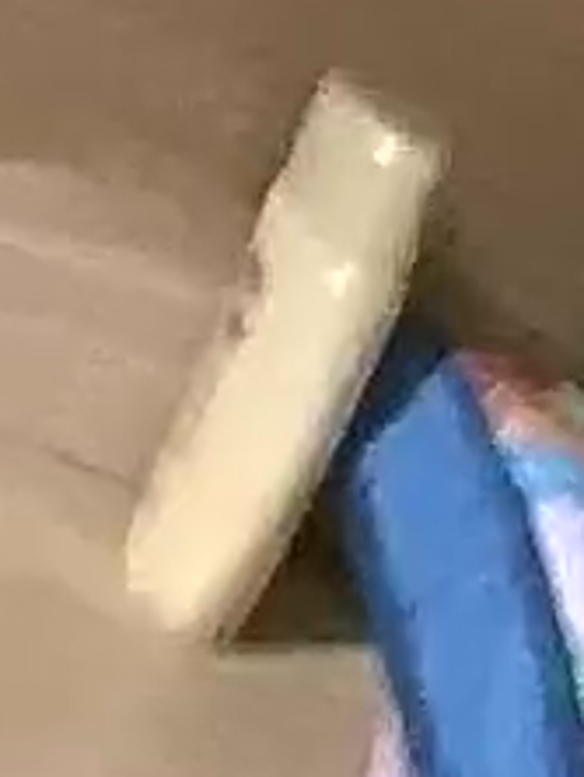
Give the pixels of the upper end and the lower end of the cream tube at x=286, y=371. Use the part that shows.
x=394, y=102 and x=162, y=634
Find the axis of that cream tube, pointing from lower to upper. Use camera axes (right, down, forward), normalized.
x=0.42, y=-0.83, z=-0.36
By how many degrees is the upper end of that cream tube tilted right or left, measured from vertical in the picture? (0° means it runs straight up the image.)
Right by 24°.
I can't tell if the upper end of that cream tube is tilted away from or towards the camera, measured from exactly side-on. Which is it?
Towards.
